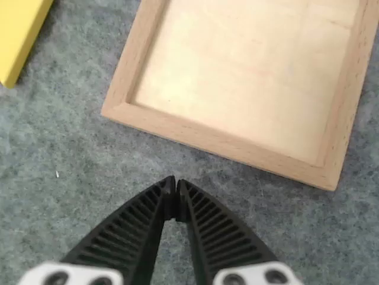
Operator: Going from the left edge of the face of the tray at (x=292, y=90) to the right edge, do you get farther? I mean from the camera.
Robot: yes
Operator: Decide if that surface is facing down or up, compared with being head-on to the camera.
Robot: up
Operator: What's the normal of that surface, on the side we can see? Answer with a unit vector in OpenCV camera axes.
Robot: (0.08, -0.08, -0.99)
